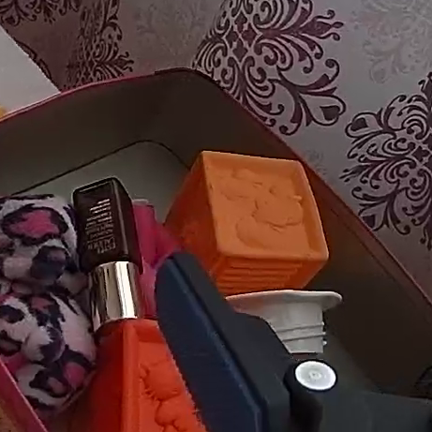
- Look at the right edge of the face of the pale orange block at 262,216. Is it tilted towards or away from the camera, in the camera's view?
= Away from the camera.
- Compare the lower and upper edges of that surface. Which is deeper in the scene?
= The upper edge.
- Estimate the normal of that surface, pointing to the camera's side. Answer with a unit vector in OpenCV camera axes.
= (0.38, -0.60, -0.71)
